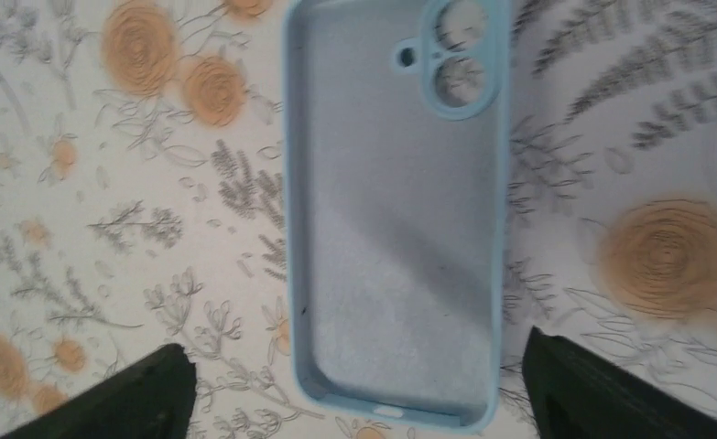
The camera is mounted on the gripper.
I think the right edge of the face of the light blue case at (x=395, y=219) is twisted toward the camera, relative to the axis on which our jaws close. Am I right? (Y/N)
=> Y
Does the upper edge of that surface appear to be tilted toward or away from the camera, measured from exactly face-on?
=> Toward the camera
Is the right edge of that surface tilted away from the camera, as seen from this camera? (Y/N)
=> N
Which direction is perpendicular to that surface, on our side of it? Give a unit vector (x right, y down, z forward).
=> (-0.28, 0.16, -0.95)
